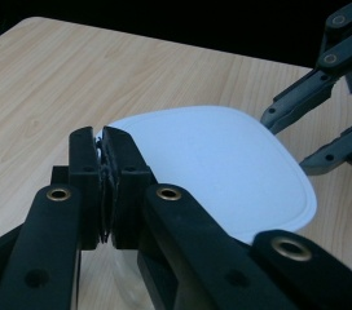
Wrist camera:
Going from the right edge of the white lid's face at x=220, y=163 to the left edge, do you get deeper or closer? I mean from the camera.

closer

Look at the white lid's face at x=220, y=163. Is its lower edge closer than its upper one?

yes

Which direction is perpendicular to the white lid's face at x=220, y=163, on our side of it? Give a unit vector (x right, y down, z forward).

(0.15, -0.62, -0.77)

